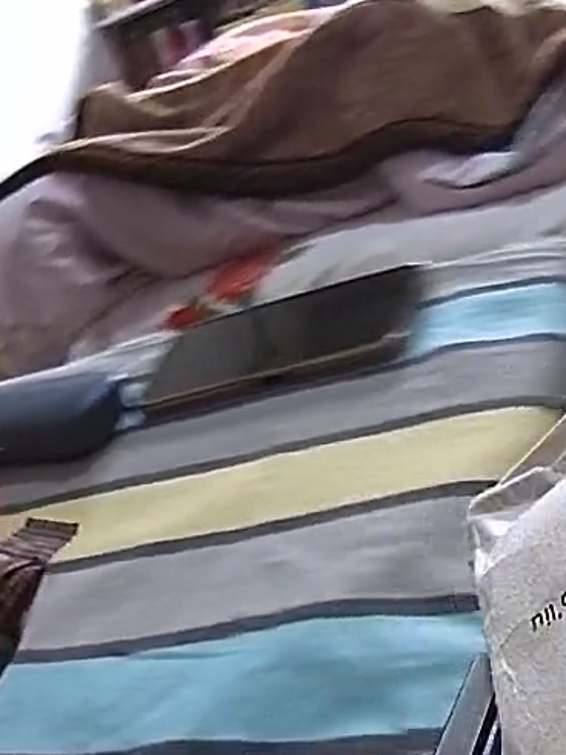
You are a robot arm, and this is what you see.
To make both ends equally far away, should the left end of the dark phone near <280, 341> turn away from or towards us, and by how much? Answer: Turn it towards us by 30°
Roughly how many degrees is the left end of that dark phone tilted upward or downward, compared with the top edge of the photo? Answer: Downward by 15°
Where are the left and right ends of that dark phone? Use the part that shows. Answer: <135, 381> and <427, 304>
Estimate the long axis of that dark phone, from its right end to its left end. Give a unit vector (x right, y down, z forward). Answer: x=-0.85, y=0.20, z=0.49
